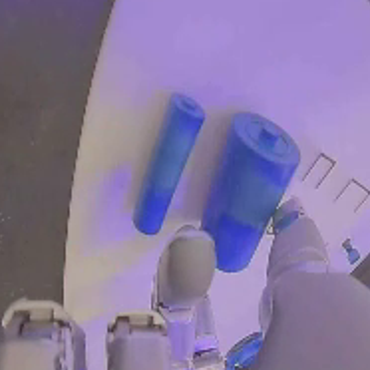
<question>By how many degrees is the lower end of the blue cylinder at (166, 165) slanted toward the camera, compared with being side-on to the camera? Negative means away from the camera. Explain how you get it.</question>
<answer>Ends: lower (143, 232); upper (192, 99)
Axis, upper to lower (right, down, forward): [-0.40, 0.77, 0.49]
Result: -30</answer>
